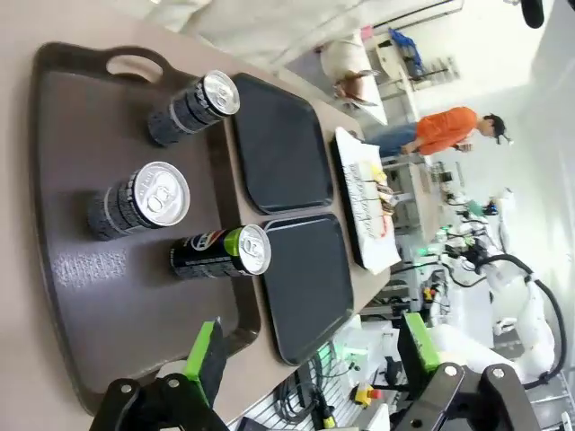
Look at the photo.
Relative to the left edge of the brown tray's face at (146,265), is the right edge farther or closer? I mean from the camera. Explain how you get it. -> Normal (right, down, forward): (0.83, -0.16, -0.54)
Result: farther
